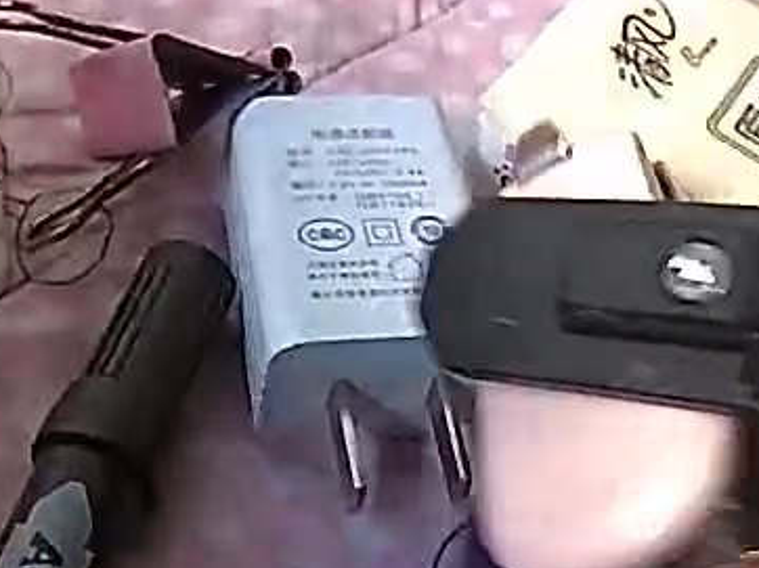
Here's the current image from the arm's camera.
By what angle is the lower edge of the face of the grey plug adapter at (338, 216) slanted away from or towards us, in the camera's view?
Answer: 43 degrees towards
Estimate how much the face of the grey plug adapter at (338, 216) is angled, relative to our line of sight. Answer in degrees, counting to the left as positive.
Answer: -5
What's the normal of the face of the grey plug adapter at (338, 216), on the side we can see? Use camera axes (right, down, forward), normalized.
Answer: [0.09, -0.64, -0.76]
